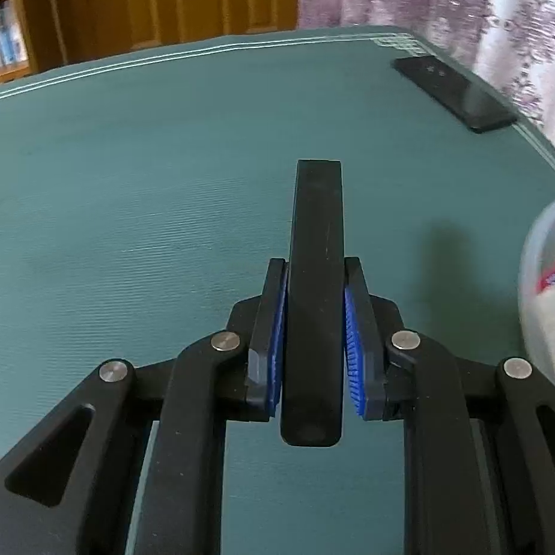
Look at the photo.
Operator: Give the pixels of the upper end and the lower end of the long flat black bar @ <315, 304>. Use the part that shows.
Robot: <317, 160> and <311, 447>
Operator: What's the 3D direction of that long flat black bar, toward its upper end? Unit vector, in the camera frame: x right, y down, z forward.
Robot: (0.07, -0.91, 0.42)
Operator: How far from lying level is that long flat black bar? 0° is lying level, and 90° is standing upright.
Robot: 7°
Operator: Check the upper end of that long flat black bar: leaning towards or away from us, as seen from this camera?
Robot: away
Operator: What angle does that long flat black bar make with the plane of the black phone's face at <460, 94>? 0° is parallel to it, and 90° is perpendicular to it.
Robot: 7°
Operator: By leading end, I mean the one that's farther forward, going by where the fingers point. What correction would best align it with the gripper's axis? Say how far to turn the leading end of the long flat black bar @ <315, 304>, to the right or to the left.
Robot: turn it left by 2°
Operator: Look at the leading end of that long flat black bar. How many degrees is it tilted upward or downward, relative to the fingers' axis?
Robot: up by 34°
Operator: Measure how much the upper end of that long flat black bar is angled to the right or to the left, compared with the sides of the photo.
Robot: right by 1°
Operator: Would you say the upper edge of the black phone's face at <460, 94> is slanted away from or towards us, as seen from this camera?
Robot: away
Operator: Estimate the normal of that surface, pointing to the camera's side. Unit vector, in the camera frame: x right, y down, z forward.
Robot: (-0.03, -0.53, -0.85)
